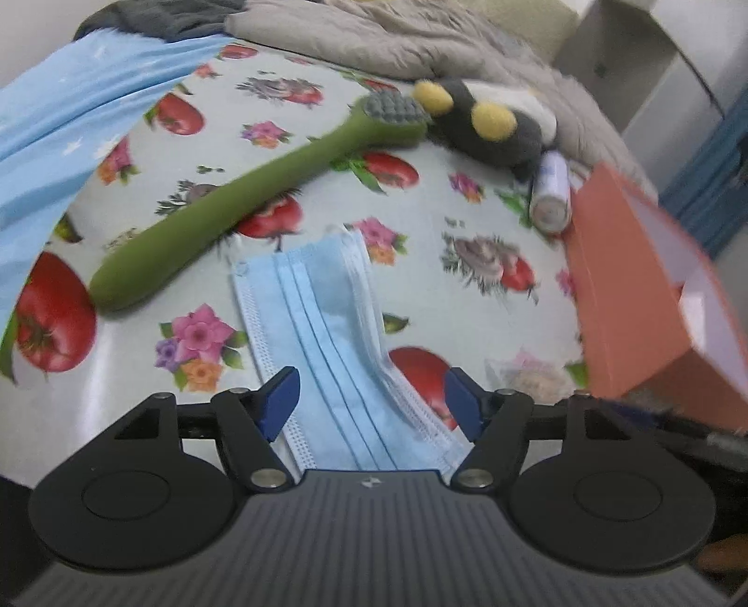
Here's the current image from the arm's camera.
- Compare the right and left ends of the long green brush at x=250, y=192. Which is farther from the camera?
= The right end
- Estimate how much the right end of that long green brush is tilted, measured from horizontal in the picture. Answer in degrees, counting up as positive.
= 32
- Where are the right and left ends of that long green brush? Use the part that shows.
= x=423, y=103 and x=95, y=307
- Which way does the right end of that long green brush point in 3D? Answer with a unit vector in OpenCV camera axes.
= [0.47, -0.62, 0.64]
